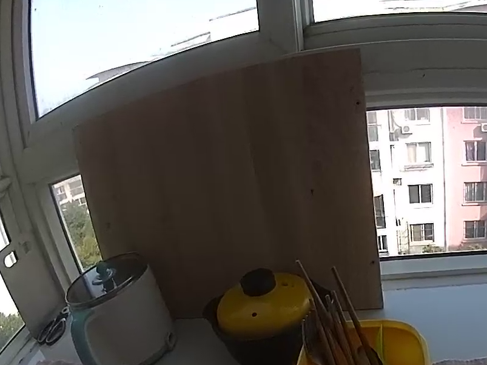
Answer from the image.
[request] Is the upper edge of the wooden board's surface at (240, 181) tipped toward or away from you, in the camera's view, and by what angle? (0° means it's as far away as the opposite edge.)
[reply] 12° toward me
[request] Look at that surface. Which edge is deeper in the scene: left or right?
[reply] the left edge
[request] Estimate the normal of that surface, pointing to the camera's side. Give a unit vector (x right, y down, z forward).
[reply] x=-0.36, y=0.20, z=-0.91
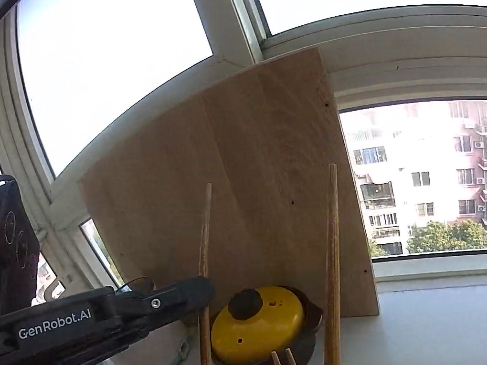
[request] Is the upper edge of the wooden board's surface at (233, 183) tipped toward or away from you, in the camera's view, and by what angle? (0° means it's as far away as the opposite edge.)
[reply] 17° toward me
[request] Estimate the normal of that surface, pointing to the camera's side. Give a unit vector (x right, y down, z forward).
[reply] x=-0.43, y=0.26, z=-0.86
